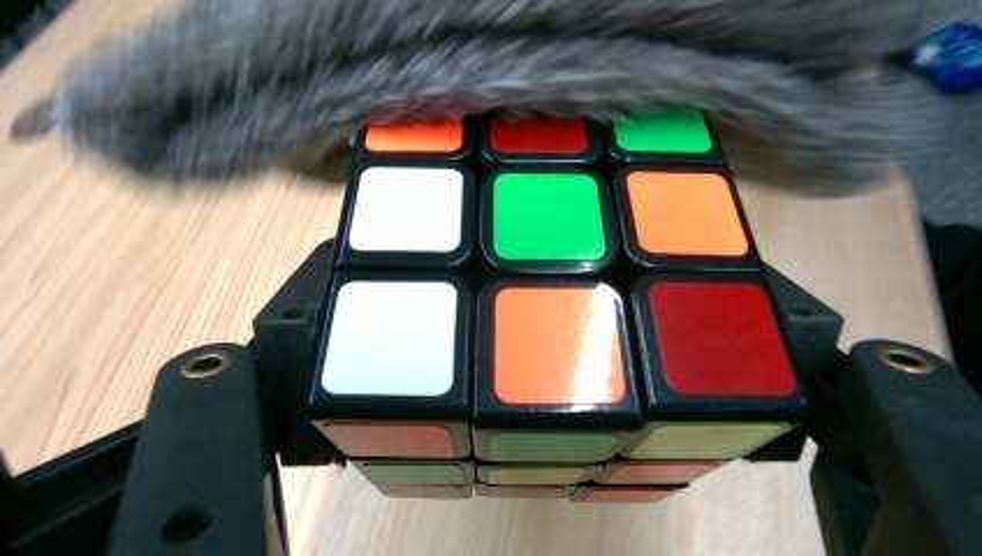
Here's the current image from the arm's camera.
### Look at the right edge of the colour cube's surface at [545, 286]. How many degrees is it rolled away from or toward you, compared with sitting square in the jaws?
1° toward

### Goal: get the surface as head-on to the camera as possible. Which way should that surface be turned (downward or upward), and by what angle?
Turn it 28° down

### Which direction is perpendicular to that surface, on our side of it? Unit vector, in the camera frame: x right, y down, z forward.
x=-0.01, y=-0.48, z=-0.88

